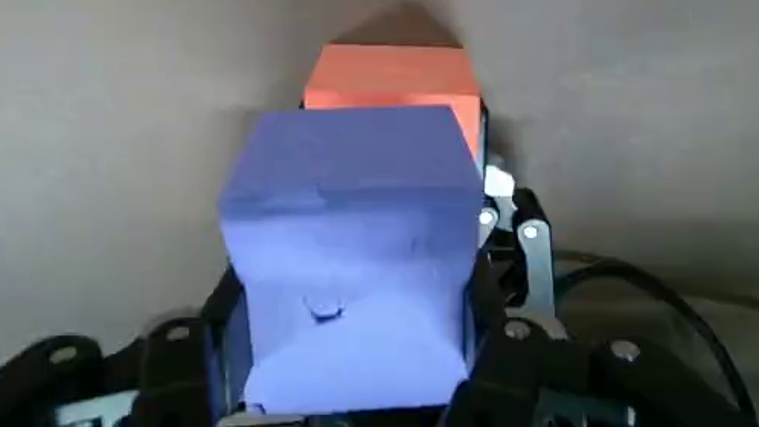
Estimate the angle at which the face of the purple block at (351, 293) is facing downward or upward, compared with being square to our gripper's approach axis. down by 9 deg
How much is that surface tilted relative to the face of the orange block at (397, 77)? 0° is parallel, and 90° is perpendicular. 85 deg
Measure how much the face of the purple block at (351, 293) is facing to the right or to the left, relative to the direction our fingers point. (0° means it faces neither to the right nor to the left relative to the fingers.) right by 4 deg
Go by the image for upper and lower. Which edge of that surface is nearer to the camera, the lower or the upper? upper
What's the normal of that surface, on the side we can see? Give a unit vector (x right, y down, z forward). x=0.03, y=0.50, z=-0.87
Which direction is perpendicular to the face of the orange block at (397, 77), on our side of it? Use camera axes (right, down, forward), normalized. x=0.04, y=-0.82, z=-0.57
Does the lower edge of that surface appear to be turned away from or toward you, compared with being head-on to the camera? toward
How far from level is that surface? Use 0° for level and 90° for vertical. 88 deg
